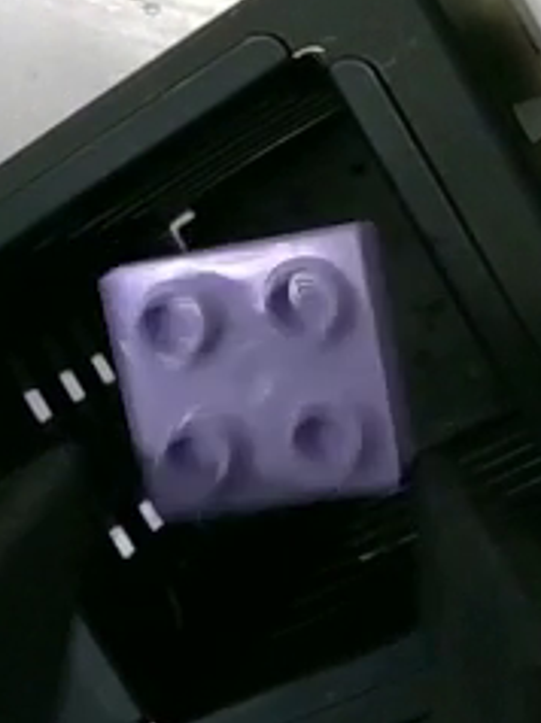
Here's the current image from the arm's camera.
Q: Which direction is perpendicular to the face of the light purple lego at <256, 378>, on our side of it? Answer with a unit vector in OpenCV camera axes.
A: x=0.02, y=0.09, z=-1.00
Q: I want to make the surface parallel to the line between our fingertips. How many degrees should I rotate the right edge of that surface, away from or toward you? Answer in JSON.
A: {"turn": "toward", "degrees": 3}
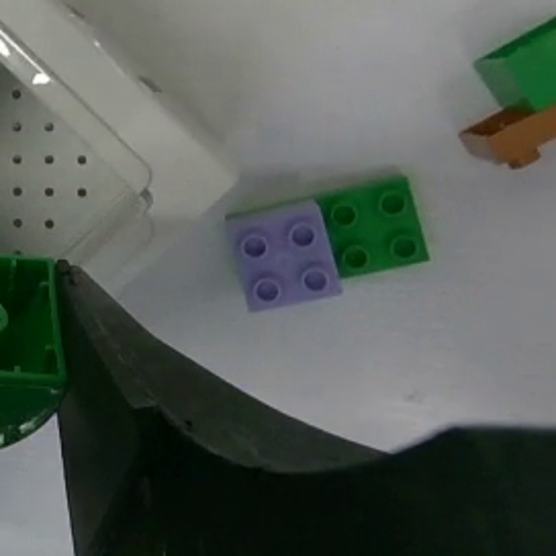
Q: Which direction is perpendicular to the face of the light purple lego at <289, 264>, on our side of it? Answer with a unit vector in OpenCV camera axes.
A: x=0.10, y=0.20, z=-0.97
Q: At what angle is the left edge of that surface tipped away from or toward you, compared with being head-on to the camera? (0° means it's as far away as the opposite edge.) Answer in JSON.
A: {"direction": "toward", "degrees": 7}
